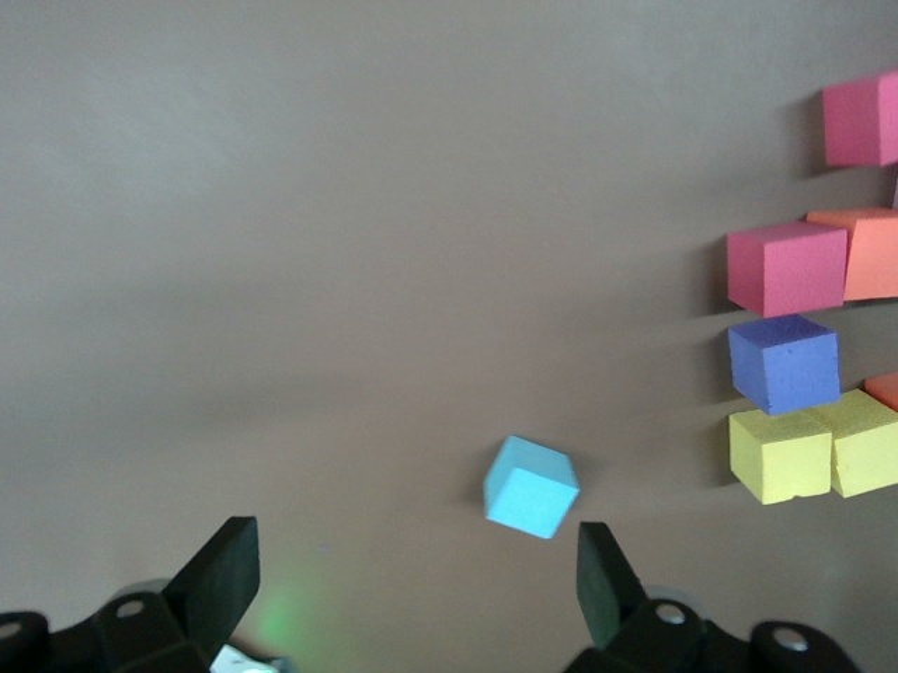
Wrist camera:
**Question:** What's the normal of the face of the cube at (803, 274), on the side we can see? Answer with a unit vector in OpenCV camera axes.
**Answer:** (-0.01, 0.30, -0.95)

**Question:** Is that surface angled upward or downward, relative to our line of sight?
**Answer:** downward

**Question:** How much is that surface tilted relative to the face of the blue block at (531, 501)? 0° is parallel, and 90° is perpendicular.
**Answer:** 1°

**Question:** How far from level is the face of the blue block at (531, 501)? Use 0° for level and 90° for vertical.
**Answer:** 1°

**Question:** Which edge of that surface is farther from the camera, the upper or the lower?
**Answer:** the lower edge

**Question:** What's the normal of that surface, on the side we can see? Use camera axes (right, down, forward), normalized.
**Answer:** (-0.01, 0.32, -0.95)

